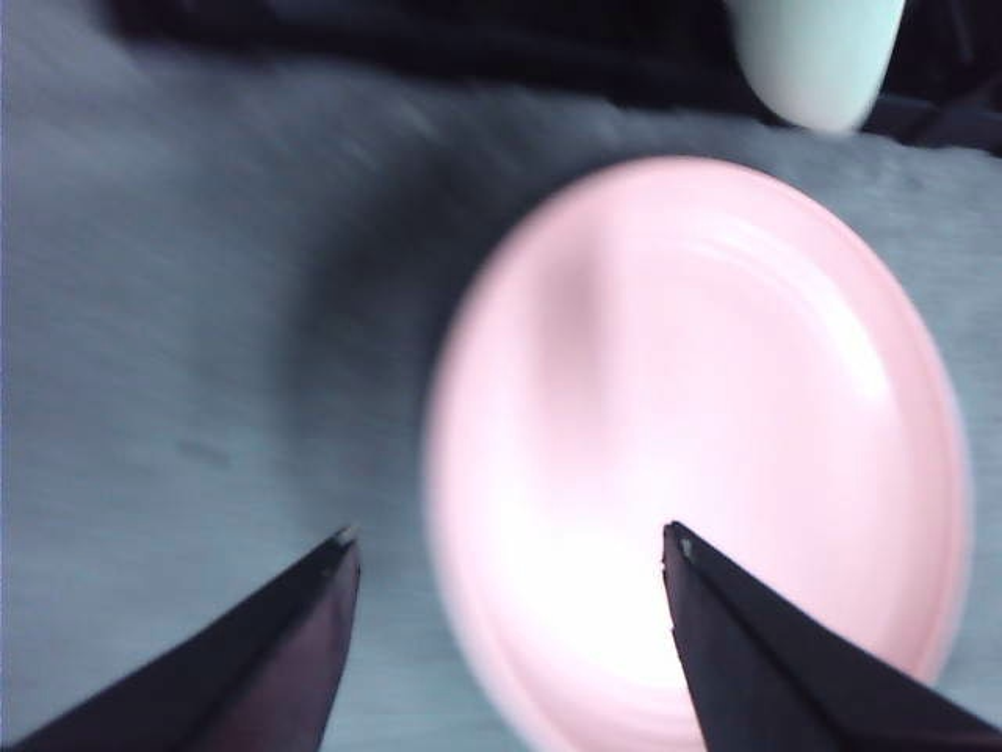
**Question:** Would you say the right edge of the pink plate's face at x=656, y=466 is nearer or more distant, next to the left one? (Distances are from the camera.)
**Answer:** More distant

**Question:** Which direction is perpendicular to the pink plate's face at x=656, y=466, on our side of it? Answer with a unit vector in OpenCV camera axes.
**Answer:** x=0.30, y=-0.10, z=-0.95

